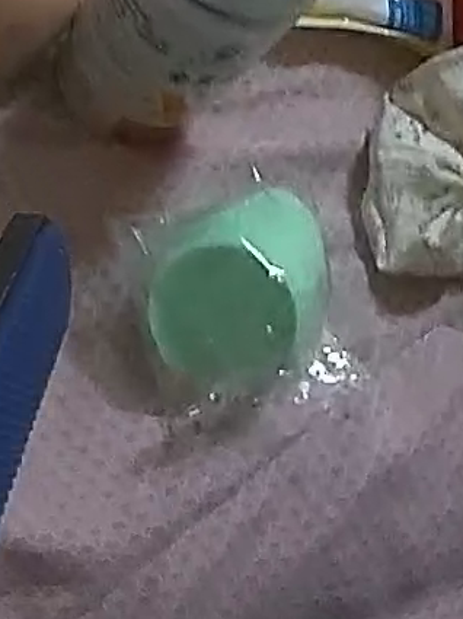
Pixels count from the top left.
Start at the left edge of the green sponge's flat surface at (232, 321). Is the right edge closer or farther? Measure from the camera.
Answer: Closer.
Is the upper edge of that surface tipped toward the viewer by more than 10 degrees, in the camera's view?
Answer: Yes.
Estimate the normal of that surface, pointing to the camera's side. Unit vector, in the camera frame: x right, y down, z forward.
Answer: (-0.20, 0.30, -0.93)
